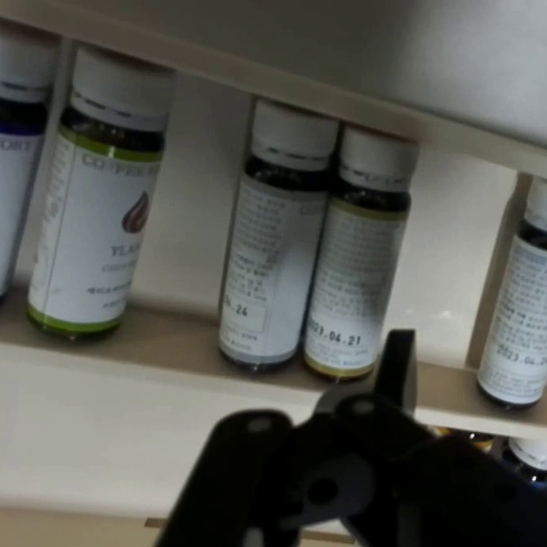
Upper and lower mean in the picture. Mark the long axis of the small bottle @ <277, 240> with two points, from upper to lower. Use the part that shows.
<297, 108> and <257, 371>
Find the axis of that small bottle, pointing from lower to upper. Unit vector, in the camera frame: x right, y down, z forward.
x=0.13, y=-0.92, z=-0.38
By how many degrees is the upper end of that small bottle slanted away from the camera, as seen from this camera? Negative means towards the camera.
-20
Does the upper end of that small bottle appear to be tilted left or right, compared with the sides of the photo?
Right.
